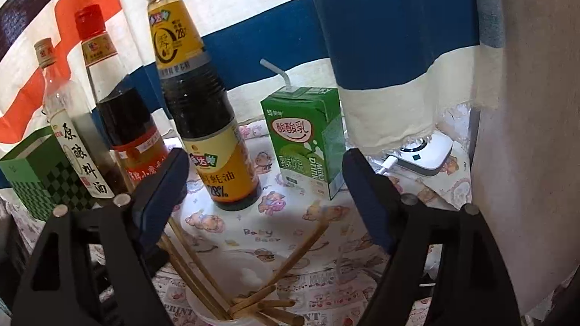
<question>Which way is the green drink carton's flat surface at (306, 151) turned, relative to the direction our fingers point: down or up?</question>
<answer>down</answer>
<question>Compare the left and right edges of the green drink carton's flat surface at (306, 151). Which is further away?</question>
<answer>the left edge</answer>
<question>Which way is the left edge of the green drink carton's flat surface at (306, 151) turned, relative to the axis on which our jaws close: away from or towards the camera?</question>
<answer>away from the camera</answer>
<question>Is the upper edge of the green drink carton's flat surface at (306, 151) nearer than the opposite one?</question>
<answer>yes</answer>
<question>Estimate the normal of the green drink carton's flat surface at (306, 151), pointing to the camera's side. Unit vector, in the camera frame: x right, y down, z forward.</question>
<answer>(-0.62, 0.56, -0.56)</answer>
